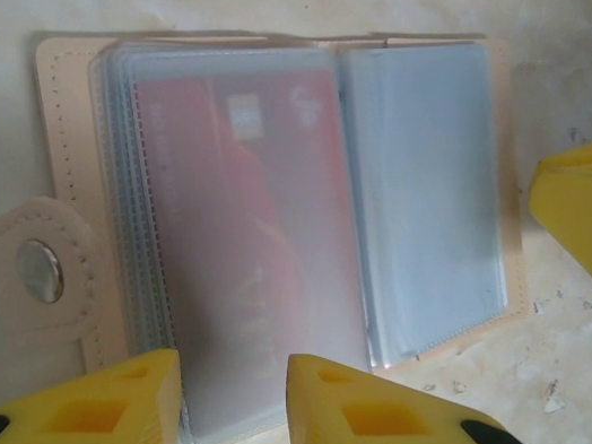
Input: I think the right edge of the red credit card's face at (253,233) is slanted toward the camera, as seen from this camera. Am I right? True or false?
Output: False.
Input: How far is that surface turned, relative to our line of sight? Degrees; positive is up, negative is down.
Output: -5
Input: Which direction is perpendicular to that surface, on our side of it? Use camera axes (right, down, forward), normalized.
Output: [0.53, 0.06, -0.84]
